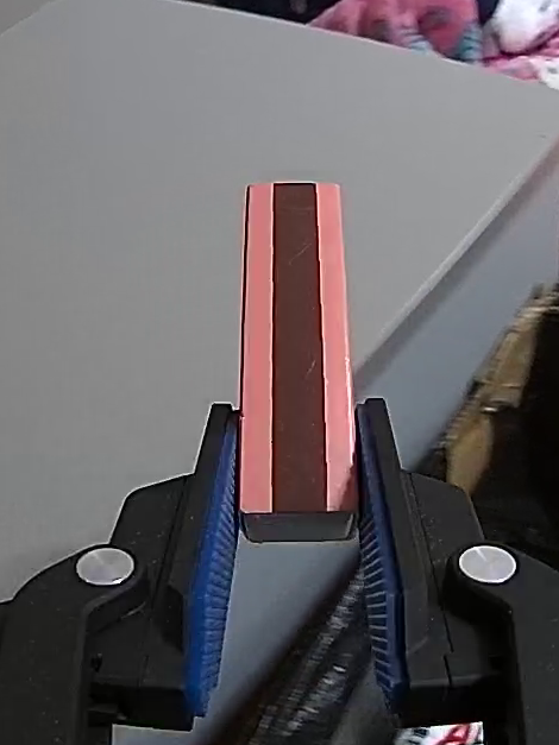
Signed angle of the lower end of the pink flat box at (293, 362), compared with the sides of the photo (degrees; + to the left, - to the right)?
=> 1
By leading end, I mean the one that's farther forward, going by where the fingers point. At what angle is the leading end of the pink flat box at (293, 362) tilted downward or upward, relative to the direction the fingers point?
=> 39 degrees upward
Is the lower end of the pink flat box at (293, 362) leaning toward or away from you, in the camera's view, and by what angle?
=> 29 degrees toward me
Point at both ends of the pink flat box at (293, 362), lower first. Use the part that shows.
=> (290, 542) and (296, 182)
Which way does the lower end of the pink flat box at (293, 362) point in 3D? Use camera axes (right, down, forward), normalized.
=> x=-0.03, y=0.89, z=-0.45
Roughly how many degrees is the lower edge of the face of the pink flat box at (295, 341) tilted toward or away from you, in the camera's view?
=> 29 degrees toward me
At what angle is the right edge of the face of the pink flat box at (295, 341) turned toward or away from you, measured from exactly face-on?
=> 0 degrees
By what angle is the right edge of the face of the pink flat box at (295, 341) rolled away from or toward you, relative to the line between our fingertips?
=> 0 degrees
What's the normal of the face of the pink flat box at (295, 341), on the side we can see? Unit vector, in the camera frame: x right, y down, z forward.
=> x=-0.02, y=-0.44, z=-0.90
